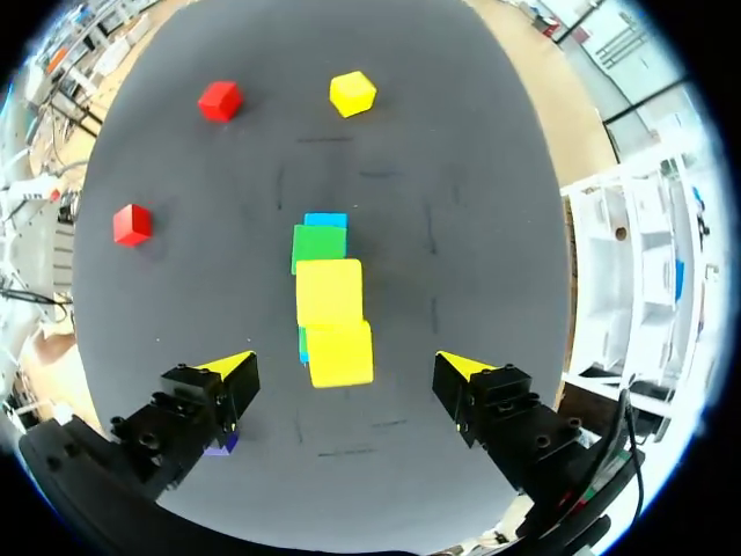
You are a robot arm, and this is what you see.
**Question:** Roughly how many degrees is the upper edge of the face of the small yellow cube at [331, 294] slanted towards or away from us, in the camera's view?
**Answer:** towards us by 6°

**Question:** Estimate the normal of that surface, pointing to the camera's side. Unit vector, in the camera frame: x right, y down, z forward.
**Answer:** [0.17, 0.03, -0.99]

